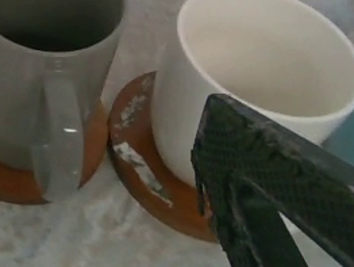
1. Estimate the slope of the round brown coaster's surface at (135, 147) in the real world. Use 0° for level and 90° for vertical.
1 deg
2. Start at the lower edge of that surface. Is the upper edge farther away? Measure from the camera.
Yep
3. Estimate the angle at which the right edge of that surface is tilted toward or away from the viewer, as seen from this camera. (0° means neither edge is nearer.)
Away from the viewer by 15 deg
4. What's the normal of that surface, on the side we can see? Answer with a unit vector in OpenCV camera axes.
(0.27, -0.52, -0.81)
